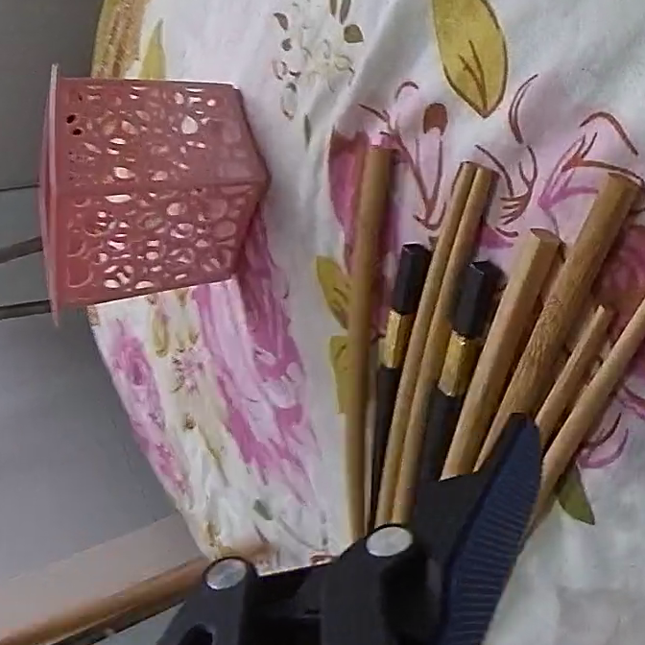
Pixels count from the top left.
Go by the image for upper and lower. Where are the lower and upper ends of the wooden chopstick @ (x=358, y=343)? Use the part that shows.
(x=359, y=540) and (x=381, y=147)
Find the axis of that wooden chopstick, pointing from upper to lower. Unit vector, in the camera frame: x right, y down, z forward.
[-0.05, 0.91, 0.42]
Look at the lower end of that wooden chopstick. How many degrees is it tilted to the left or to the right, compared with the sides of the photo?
3 degrees left.
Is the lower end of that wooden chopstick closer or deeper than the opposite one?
Deeper.
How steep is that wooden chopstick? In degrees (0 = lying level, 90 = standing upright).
1 degree.
